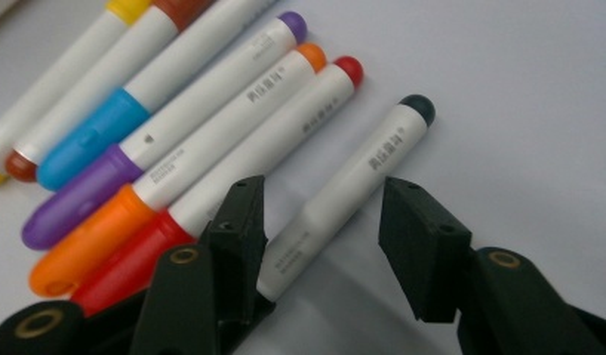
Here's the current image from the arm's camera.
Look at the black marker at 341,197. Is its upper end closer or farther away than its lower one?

farther away

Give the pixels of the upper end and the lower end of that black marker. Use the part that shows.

426,98 and 259,291

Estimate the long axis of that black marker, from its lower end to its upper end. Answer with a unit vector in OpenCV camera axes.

x=0.66, y=-0.74, z=0.15

